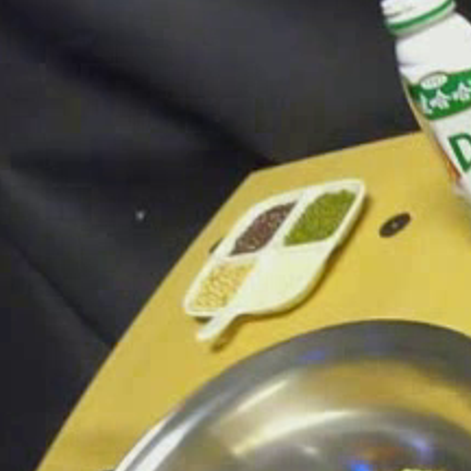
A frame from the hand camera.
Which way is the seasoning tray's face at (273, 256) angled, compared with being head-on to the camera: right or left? left
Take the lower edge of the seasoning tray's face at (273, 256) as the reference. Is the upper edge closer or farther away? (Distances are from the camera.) farther away
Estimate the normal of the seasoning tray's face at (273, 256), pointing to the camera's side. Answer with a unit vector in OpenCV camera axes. (-0.58, -0.72, -0.38)
